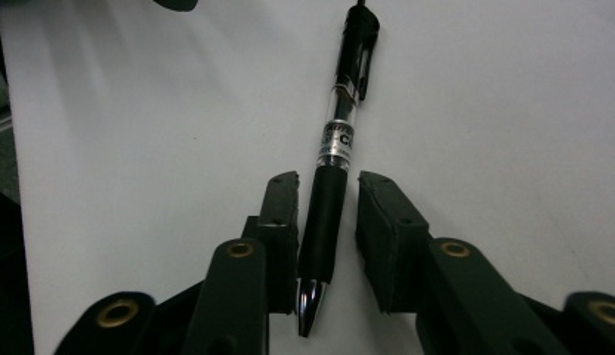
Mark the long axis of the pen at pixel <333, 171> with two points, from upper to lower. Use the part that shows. <364, 0> and <302, 336>
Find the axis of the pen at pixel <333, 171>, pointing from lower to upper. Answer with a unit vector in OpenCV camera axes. [0.19, -0.88, 0.43]
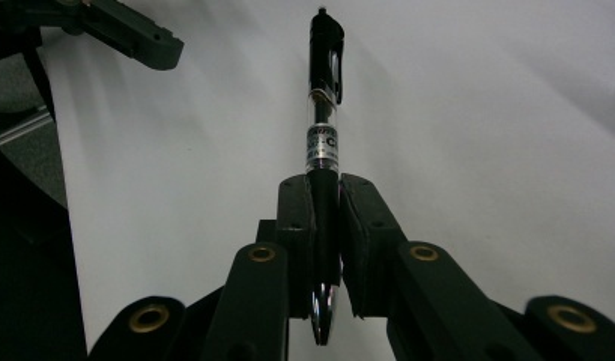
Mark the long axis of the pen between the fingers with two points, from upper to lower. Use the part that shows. <325, 8> and <324, 344>
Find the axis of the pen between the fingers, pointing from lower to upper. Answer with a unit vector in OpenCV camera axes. [0.03, -0.88, 0.48]
